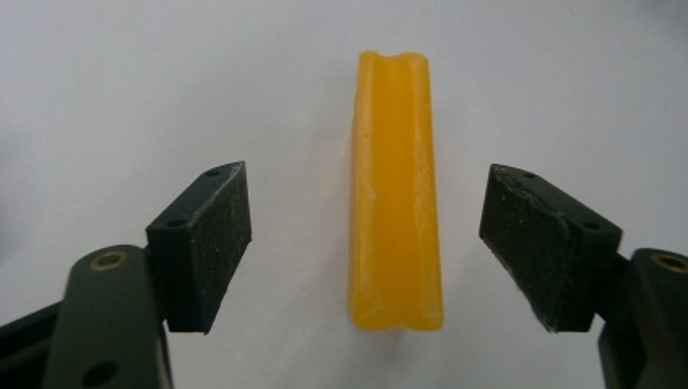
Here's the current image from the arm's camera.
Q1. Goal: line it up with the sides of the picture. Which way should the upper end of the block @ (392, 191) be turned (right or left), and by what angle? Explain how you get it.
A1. Ends: upper (389, 50); lower (394, 330)
Result: turn it 1 degree right

